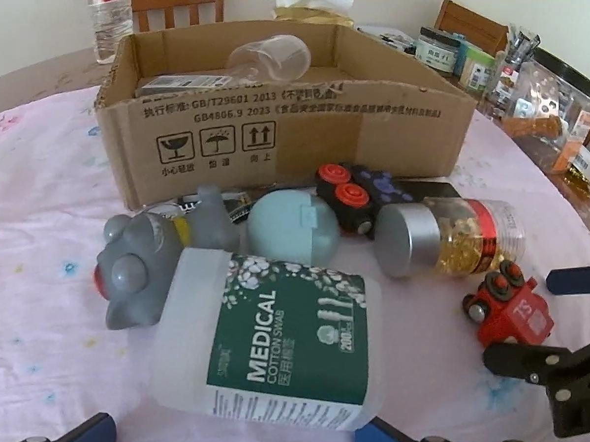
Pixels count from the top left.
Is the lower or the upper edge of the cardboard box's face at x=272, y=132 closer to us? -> Upper.
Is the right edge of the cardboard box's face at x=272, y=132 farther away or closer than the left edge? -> Farther away.
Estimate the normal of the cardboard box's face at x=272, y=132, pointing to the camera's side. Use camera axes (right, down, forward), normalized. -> (0.31, 0.65, -0.69)
